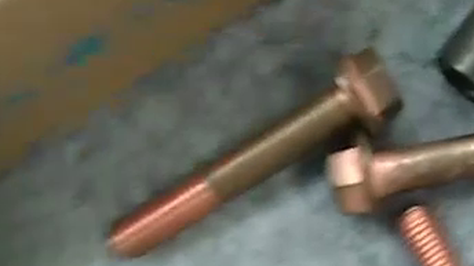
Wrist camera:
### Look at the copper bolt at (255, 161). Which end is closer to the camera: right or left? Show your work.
Ends: left (113, 252); right (389, 74)
Axis, right to left (right, down, forward): x=-0.80, y=0.54, z=0.26
Result: the right end

